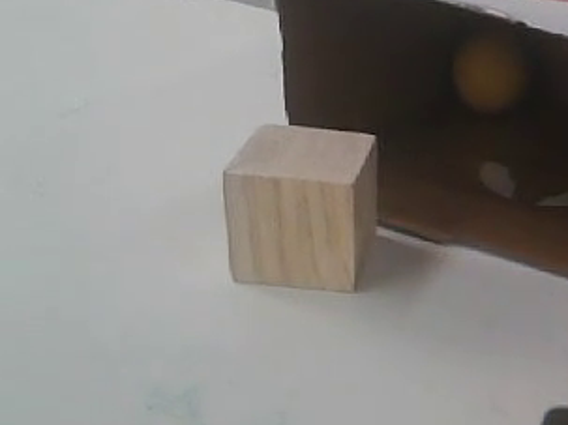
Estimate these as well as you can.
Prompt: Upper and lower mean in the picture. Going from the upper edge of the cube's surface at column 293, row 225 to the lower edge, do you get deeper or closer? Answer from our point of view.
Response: Deeper

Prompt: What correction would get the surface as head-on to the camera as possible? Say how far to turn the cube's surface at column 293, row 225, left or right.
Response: Turn it 18 degrees right

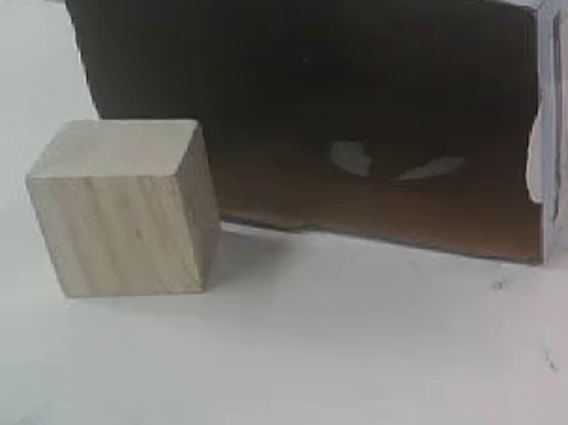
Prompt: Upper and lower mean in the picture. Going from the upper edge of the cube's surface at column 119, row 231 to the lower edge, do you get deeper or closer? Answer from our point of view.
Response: Deeper

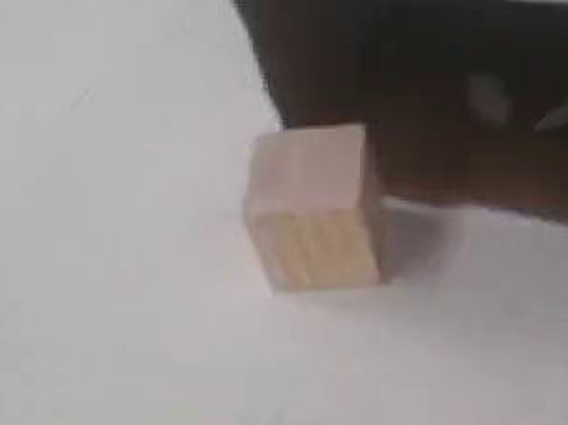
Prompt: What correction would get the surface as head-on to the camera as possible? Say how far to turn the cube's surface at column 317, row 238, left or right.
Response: Turn it 8 degrees right

